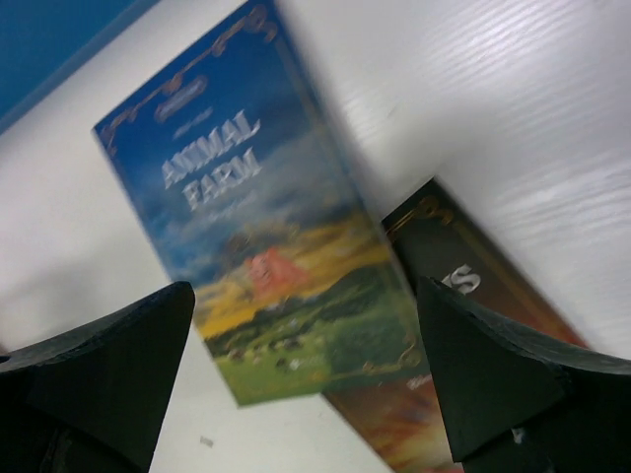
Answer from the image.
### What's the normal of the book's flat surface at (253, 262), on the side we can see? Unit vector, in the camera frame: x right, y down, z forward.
x=-0.35, y=0.26, z=-0.90

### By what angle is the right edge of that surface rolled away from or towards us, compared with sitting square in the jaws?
20° towards

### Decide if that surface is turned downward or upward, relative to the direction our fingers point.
up

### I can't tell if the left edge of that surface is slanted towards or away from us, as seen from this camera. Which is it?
away

